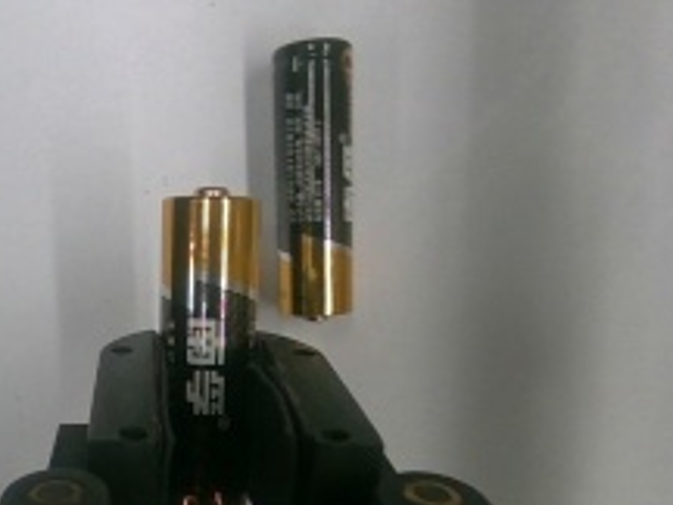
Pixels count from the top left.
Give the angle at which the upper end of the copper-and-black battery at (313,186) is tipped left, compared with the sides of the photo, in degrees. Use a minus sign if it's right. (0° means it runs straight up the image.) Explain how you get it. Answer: Ends: upper (310,40); lower (315,319)
Result: 1
